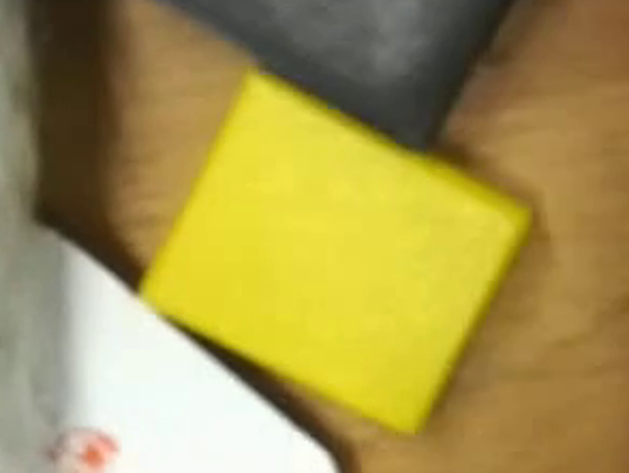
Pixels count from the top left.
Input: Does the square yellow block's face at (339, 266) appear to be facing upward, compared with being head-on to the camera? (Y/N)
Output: N
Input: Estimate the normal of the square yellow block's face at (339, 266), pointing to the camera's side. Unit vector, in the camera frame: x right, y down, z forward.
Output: [-0.18, 0.17, -0.97]
